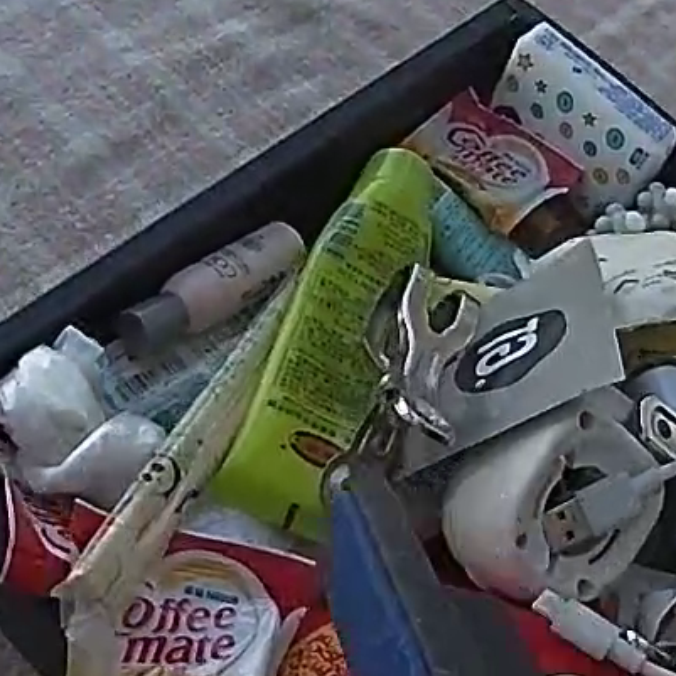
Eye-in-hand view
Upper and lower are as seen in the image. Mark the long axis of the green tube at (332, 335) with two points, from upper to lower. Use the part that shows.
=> (405, 151) and (254, 518)
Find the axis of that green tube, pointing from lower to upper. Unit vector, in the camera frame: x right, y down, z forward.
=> (0.28, -0.70, 0.65)
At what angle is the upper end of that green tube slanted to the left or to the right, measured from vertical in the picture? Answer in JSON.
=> {"direction": "right", "degrees": 22}
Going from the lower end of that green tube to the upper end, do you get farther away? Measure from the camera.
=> yes
